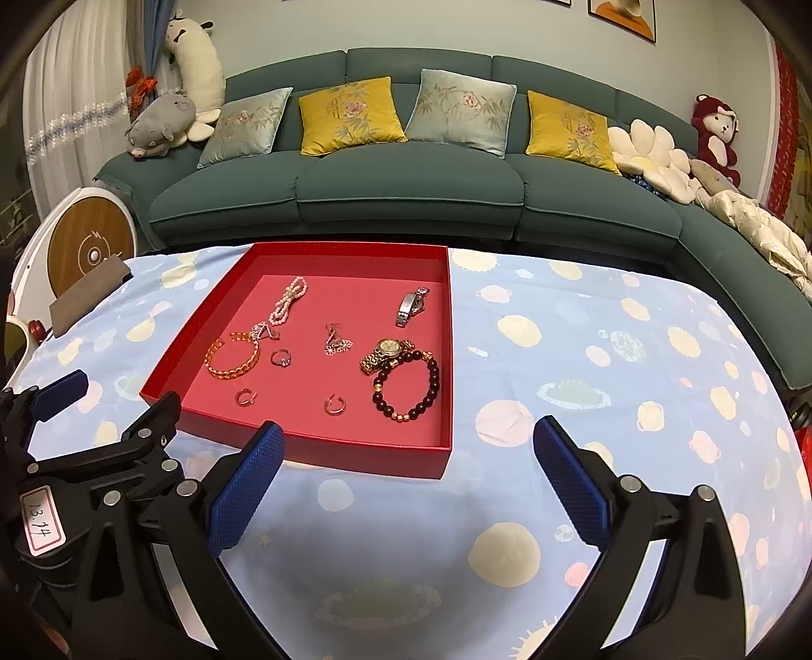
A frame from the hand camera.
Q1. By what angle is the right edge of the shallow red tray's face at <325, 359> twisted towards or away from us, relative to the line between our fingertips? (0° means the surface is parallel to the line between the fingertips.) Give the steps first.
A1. Normal (right, down, forward): (0.01, -0.73, -0.68)
Line between the fingertips: (1.00, 0.00, 0.00)
Result: 0 deg

